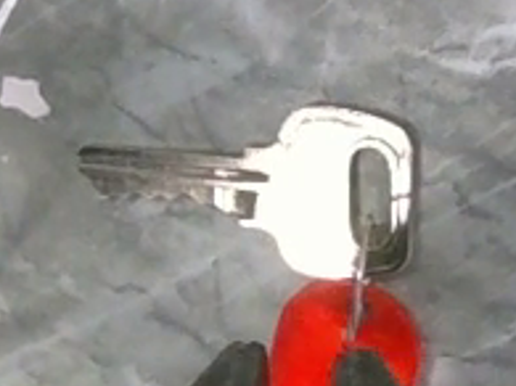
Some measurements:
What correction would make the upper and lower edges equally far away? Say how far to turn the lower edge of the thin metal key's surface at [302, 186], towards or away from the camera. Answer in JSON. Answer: {"turn": "towards", "degrees": 18}
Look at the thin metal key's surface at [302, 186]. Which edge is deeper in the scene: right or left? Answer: The left edge.
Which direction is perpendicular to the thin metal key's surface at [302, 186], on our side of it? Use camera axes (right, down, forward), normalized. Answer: (-0.39, 0.29, -0.87)
